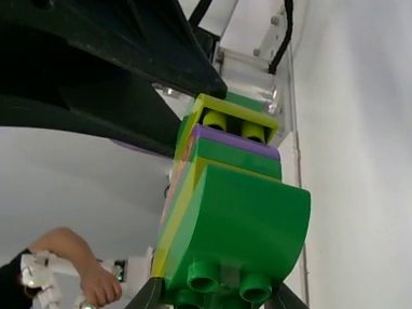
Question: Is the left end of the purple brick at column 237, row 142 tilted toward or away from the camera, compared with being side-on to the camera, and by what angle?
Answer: 5° toward

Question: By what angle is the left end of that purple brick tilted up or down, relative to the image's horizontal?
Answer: 17° up

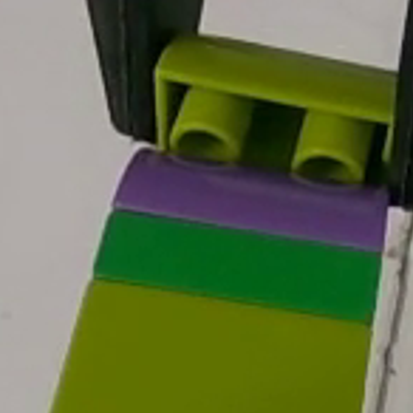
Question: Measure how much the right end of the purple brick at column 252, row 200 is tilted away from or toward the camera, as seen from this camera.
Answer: 3° toward

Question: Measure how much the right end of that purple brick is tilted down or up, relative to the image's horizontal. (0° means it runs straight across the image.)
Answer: 9° down

